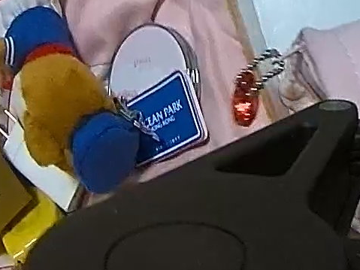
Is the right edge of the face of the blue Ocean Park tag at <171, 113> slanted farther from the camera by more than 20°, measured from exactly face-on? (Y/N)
N
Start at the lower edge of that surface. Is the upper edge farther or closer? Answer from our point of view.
farther
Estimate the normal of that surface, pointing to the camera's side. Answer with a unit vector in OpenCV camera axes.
(-0.60, -0.10, -0.80)
